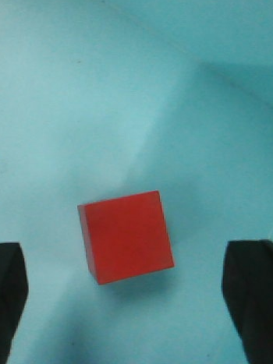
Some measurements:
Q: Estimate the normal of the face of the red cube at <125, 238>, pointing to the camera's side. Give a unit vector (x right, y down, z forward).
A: (0.26, -0.12, -0.96)
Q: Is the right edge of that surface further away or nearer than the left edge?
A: further away
